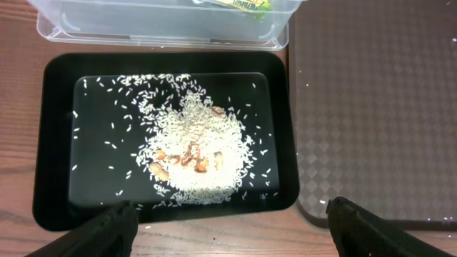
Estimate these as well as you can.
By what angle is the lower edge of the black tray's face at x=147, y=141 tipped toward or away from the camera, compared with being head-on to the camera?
toward the camera by 8°
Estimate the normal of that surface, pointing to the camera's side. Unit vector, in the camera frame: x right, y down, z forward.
(0.11, -0.19, -0.97)
